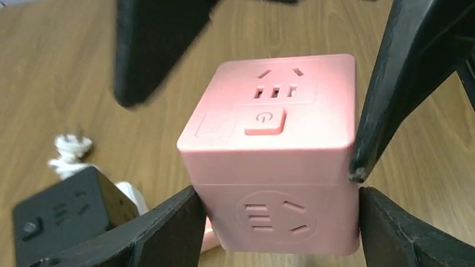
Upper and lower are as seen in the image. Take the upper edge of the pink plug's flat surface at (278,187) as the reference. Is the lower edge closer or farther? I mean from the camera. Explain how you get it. Normal (right, down, forward): (-0.26, 0.58, -0.77)
Result: Farther.
